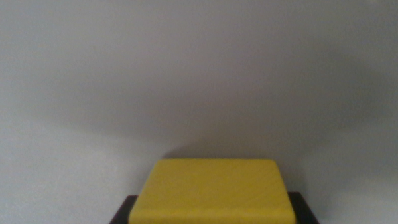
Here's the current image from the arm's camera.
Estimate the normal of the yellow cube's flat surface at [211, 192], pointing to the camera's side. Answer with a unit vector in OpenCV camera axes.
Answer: [0.00, -0.96, -0.28]
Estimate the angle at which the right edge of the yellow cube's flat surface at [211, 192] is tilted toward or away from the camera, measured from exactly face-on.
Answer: 1 degree away
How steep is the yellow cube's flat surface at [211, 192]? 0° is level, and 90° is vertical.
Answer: 86 degrees
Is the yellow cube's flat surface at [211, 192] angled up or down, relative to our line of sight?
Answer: up
